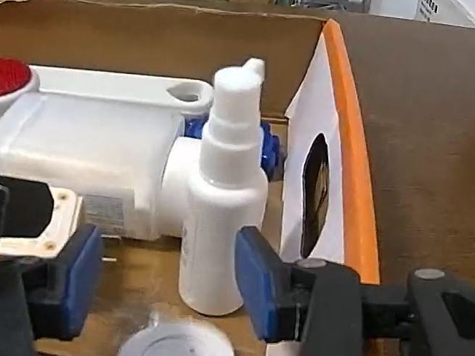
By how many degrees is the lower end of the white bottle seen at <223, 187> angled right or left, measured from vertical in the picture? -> 11 degrees left
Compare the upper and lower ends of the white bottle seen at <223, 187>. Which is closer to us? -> the upper end
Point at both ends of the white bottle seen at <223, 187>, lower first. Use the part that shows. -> <198, 313> and <246, 60>
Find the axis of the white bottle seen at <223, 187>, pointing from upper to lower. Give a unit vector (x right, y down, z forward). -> [-0.17, 0.87, 0.47]
